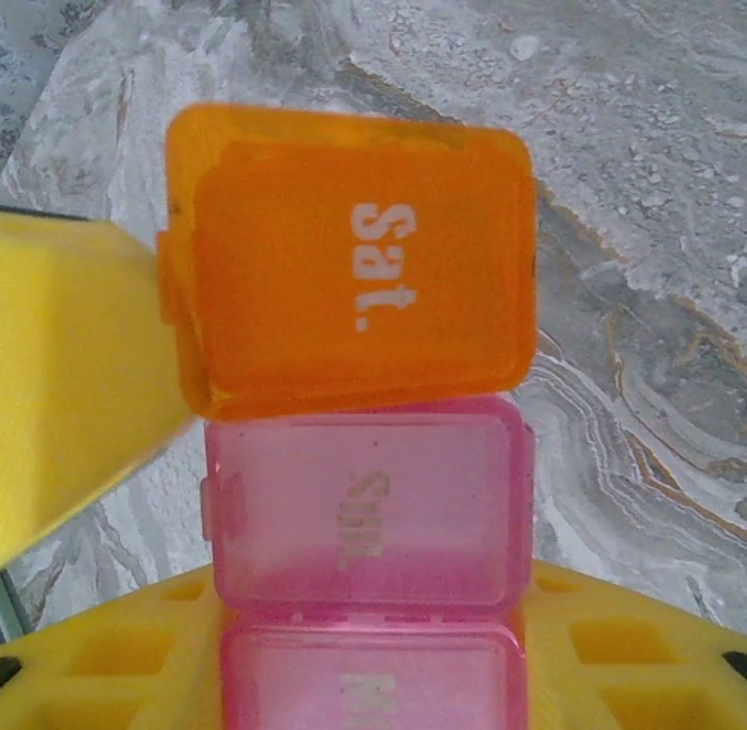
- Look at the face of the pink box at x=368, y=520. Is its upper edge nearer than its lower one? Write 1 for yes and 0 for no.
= 1
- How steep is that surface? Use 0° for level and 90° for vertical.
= 35°
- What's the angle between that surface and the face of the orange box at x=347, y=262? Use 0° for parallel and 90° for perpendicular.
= 7°
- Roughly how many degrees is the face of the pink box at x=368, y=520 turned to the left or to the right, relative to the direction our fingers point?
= 3° left
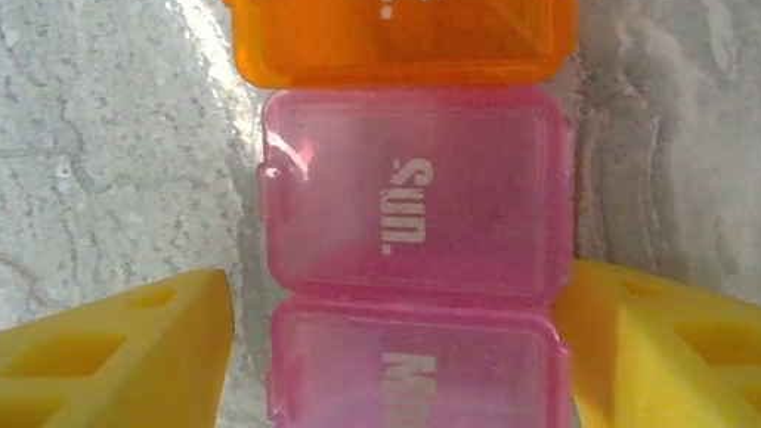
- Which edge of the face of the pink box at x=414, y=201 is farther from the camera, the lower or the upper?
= Lower
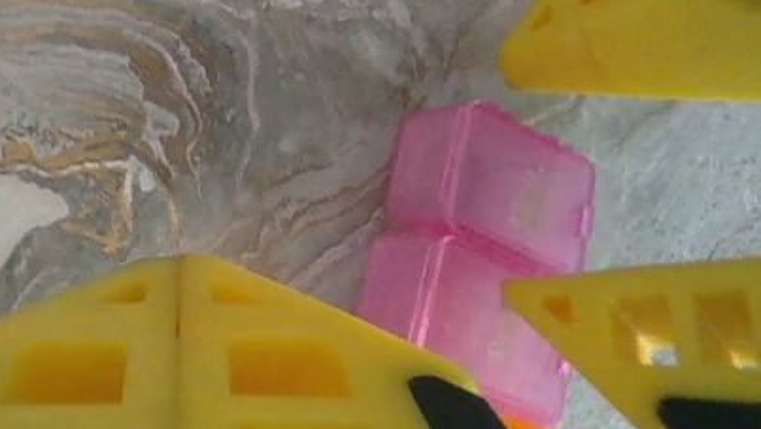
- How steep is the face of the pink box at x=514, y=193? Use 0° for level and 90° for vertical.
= 2°
